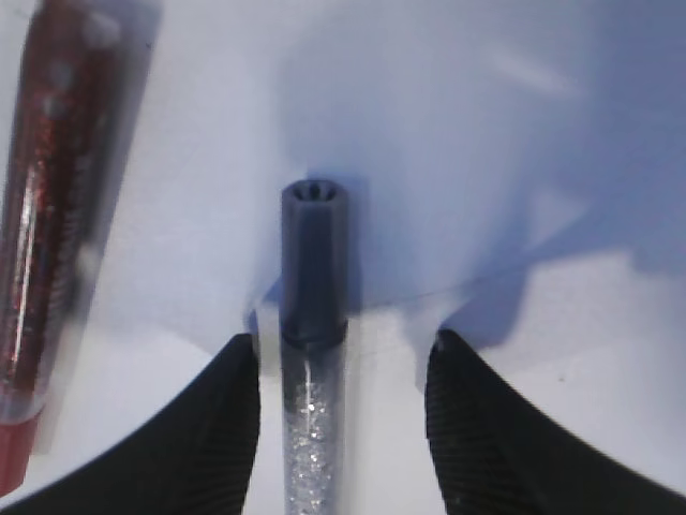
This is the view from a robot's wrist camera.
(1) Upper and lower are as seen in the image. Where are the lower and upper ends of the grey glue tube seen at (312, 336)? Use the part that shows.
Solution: (313, 513) and (311, 180)
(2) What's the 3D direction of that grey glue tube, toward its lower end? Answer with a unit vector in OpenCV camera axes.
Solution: x=-0.02, y=0.83, z=0.55
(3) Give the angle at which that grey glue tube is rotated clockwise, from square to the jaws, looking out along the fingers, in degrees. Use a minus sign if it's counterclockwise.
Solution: 1
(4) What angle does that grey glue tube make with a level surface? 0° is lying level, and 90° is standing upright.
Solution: 1°.
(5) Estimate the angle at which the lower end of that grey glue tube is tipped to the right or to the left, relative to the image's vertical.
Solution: 0°.
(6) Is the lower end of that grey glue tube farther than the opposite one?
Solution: Yes.
